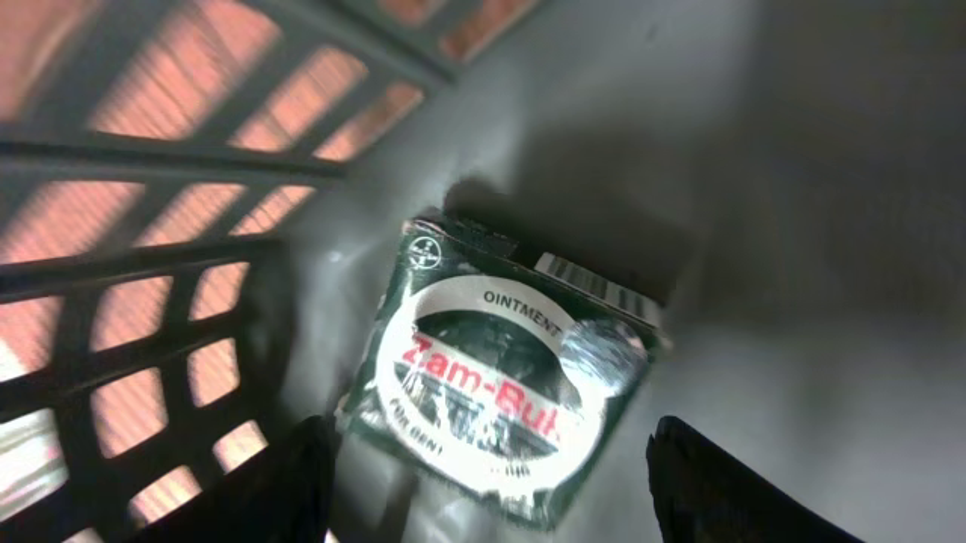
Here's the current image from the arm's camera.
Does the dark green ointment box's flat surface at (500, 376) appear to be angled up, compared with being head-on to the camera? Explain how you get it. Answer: Normal (right, down, forward): [-0.24, 0.21, -0.95]
Result: no
